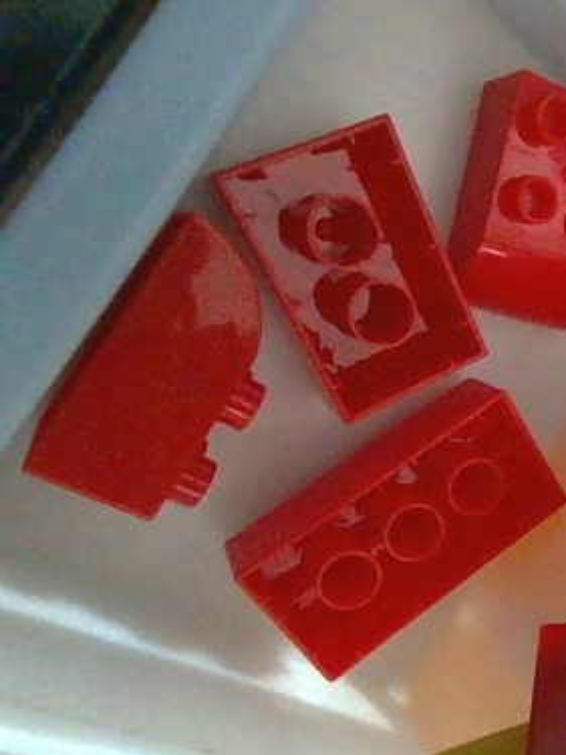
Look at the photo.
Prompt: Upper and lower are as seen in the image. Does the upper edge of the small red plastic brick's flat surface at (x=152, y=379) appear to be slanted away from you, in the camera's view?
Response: no

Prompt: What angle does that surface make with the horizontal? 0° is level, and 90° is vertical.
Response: 5°

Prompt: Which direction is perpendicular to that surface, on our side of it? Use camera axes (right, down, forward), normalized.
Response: x=0.18, y=0.23, z=-0.96

